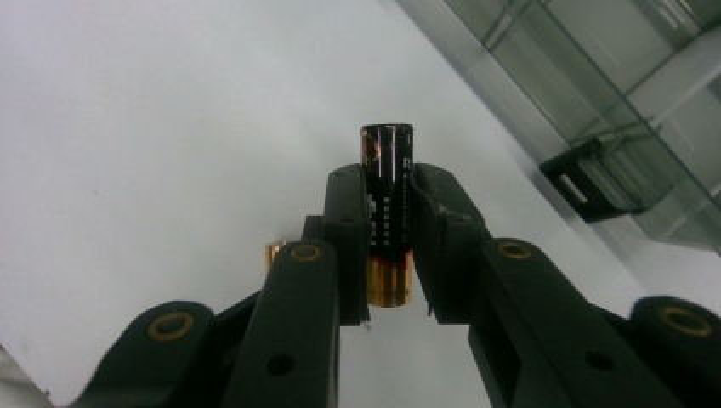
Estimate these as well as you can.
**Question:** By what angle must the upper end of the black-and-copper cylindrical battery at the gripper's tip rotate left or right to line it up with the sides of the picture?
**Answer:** Turn it 3 degrees right

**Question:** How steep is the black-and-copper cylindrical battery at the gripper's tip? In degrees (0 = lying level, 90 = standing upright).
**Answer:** 7 degrees

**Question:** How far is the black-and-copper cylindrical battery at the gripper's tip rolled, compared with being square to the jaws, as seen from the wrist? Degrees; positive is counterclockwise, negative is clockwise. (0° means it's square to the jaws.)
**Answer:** 4

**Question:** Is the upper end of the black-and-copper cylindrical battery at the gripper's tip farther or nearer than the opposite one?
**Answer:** Nearer

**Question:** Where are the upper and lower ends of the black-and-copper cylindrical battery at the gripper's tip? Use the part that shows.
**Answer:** [385, 124] and [394, 306]

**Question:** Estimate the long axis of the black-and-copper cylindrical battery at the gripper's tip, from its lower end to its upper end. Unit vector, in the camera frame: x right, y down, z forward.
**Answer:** (-0.06, -0.99, -0.14)

